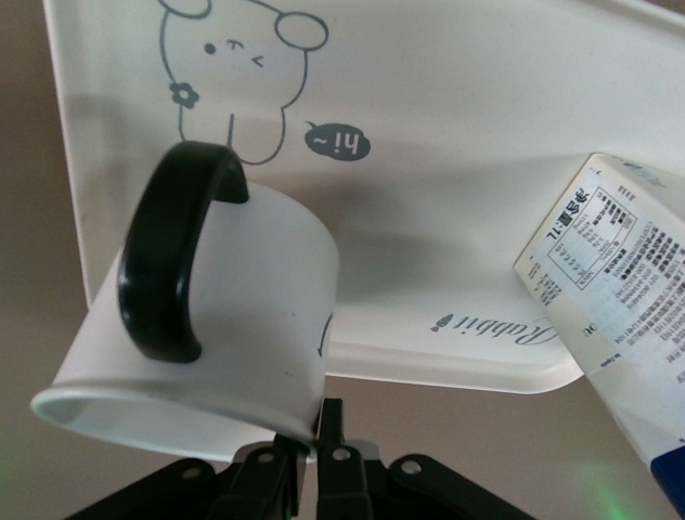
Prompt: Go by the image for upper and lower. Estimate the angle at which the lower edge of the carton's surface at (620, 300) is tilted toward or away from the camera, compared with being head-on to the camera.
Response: Toward the camera by 6 deg.

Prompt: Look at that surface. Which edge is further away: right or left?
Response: The left edge.

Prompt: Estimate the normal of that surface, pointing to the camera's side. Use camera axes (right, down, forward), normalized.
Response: [-0.93, -0.13, -0.34]

